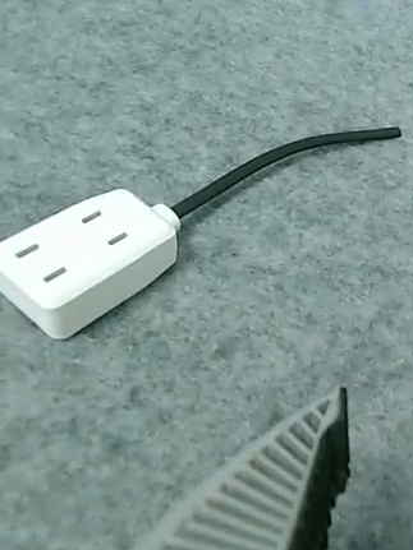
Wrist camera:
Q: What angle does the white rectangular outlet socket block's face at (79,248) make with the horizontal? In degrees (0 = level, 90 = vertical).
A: 1 degree
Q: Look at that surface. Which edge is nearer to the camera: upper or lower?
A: lower
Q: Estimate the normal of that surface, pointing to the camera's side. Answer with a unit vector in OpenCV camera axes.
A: (0.03, -0.60, -0.80)
